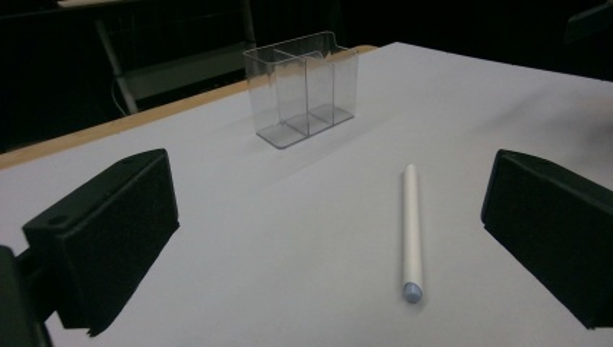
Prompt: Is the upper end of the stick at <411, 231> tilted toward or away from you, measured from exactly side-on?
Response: Away

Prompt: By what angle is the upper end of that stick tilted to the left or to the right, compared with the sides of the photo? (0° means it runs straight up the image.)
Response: 1 degree left

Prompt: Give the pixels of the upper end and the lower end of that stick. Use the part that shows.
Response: <409, 164> and <412, 303>

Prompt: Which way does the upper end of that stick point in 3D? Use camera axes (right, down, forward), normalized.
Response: (0.24, -0.59, 0.77)

